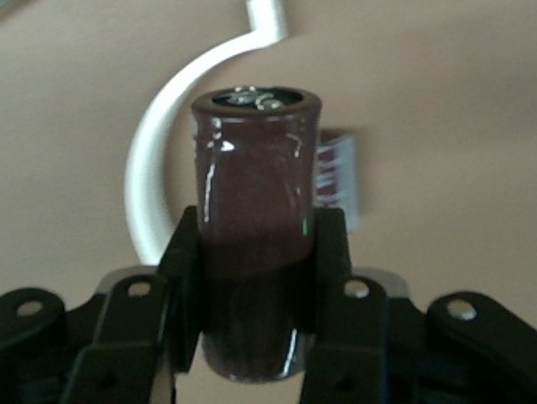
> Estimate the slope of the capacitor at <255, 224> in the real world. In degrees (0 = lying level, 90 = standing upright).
3 degrees
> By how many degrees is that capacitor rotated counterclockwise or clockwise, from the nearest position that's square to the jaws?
2 degrees CW
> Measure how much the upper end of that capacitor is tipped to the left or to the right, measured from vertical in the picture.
0 degrees
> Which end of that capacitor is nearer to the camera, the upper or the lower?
upper
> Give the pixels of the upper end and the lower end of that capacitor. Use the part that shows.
<255, 86> and <255, 381>
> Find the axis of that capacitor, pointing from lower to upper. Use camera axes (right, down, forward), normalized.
(0.00, -0.94, -0.35)
